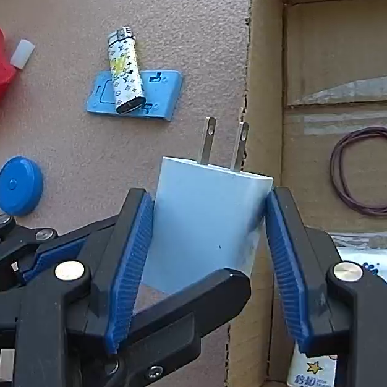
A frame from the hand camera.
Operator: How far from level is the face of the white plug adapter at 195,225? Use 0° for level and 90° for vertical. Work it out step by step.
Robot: Normal (right, down, forward): [-0.45, 0.05, -0.89]
Up: [-0.39, -0.21, -0.90]
Result: 15°.
